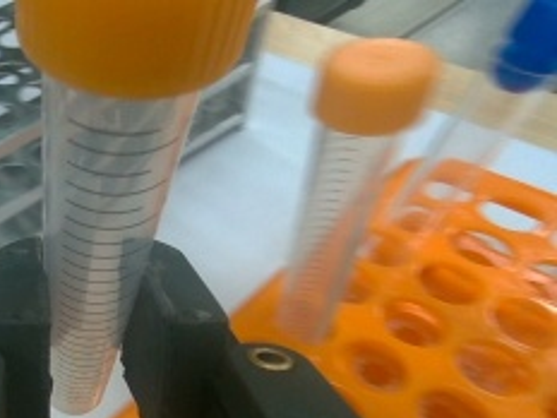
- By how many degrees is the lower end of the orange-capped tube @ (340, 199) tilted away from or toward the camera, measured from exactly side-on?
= 43 deg away.
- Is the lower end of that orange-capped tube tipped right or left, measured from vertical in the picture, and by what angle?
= 17 deg left.
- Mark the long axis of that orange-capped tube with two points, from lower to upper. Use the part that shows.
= (297, 338) and (388, 39)
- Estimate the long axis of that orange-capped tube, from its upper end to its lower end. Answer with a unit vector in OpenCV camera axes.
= x=-0.11, y=0.74, z=0.67
